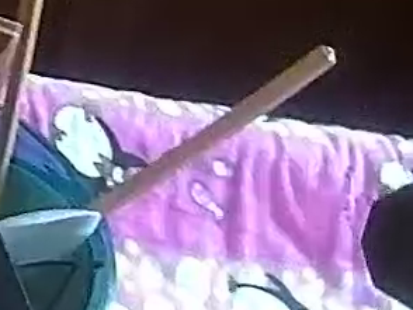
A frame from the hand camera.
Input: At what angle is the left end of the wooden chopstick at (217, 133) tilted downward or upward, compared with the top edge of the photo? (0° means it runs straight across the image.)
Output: 34° downward.
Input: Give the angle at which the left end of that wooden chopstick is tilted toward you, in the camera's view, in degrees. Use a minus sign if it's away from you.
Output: -24
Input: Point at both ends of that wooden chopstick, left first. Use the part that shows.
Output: (96, 212) and (334, 51)
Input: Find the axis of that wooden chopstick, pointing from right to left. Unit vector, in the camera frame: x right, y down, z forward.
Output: x=-0.77, y=0.48, z=0.42
